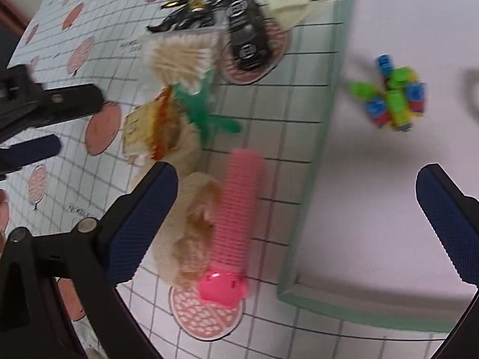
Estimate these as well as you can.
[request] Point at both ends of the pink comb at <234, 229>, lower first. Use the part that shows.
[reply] <221, 308> and <248, 149>
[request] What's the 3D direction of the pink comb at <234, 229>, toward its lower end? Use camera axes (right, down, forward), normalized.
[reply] (-0.19, 0.97, -0.16)
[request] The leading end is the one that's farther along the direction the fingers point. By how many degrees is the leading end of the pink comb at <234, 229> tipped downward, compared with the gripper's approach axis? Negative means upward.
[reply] -44
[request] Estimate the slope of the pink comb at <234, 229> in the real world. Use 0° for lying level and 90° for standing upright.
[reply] 4 degrees
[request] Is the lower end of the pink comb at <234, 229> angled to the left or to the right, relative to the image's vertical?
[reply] left
